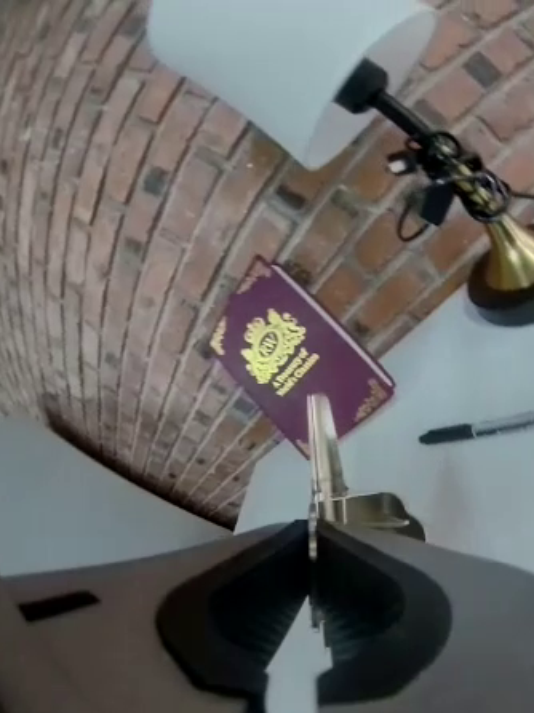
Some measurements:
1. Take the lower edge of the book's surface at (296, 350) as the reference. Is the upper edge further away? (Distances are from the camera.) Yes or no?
no
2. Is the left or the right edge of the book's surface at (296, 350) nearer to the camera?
the right edge
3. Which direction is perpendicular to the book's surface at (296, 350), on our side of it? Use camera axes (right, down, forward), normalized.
(-0.57, 0.18, -0.80)
